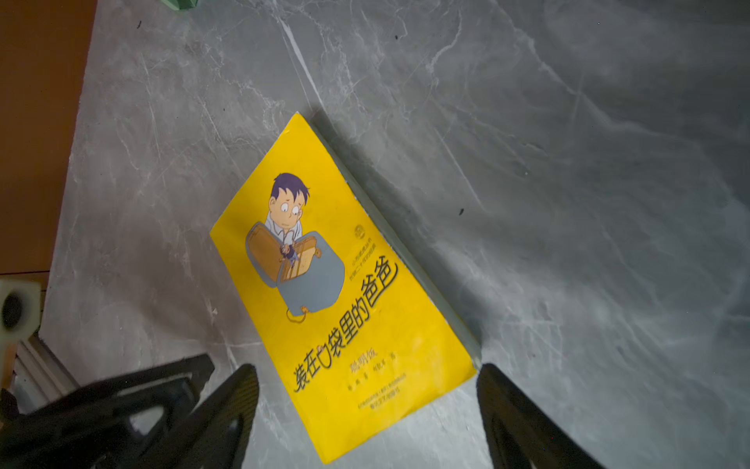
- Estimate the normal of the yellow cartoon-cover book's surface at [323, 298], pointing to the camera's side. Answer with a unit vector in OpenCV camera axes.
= (-0.42, 0.01, -0.91)
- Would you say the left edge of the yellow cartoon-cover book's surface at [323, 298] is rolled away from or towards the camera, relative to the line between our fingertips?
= away from the camera
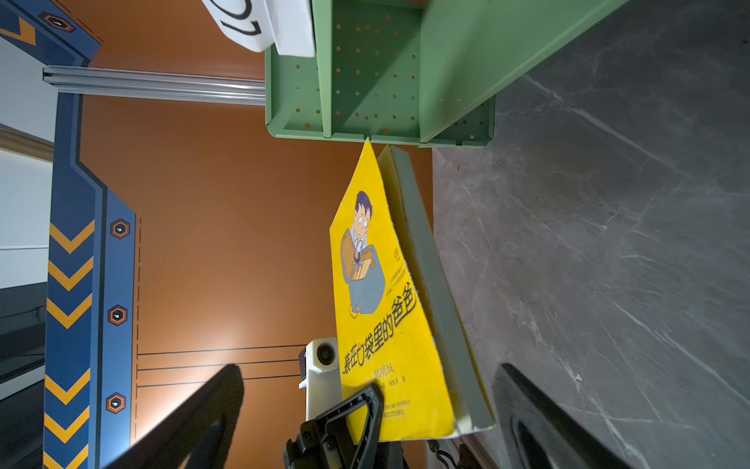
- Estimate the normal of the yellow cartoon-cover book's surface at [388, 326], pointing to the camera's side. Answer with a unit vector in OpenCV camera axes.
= (-0.86, -0.09, -0.50)
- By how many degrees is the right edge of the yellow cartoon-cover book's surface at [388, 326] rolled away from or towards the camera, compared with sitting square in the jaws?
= 62 degrees towards the camera
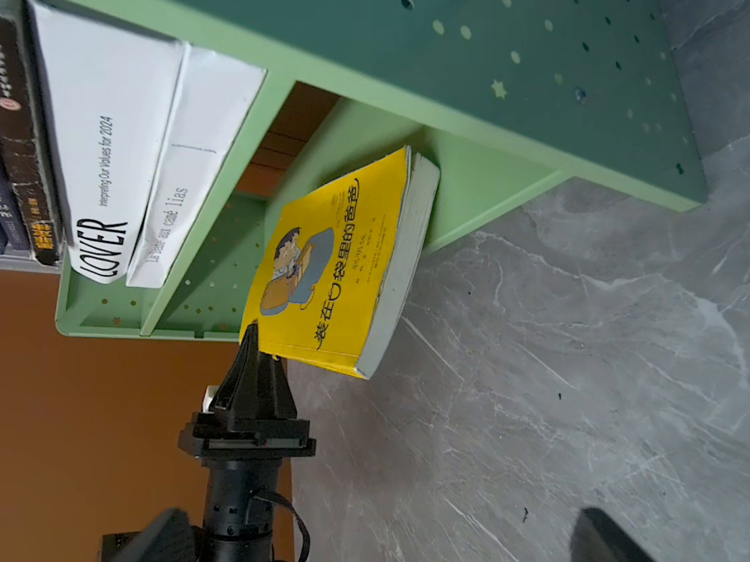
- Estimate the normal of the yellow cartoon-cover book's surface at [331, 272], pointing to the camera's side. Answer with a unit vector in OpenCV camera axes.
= (-0.76, -0.35, -0.54)
